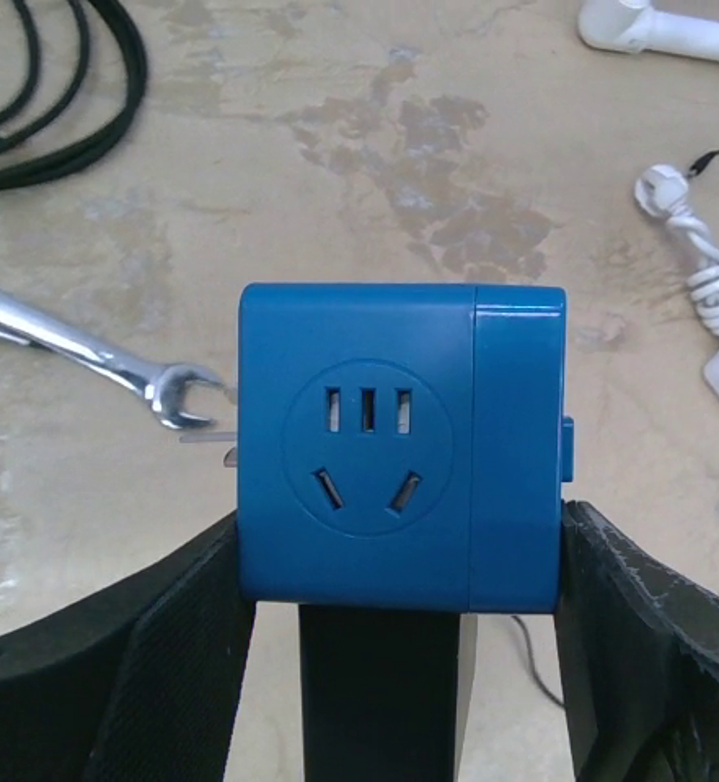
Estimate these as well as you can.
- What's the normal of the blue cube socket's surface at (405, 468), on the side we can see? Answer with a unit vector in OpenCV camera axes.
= x=-0.22, y=0.02, z=-0.98
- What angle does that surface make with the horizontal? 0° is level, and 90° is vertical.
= 30 degrees
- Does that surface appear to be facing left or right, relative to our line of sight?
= Left
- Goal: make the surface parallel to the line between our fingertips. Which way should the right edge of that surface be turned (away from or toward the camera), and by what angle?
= Turn it away from the camera by 6 degrees
